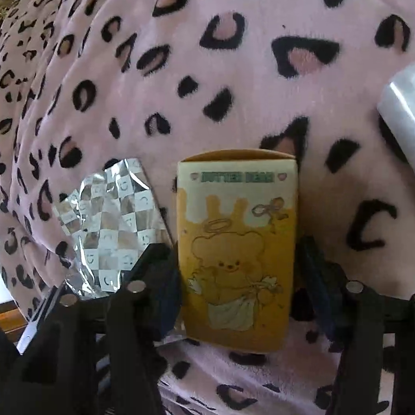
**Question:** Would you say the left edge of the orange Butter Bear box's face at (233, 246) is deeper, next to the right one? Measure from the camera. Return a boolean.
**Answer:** True

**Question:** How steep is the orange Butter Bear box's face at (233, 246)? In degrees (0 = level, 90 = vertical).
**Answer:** 12°

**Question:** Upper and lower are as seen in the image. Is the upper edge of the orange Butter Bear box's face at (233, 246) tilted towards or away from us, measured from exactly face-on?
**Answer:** Towards us

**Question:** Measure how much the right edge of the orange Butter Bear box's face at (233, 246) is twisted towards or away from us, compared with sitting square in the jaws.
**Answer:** Towards us by 9°

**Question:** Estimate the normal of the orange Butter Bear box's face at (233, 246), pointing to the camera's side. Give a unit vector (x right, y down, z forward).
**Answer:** [-0.30, 0.08, -0.95]

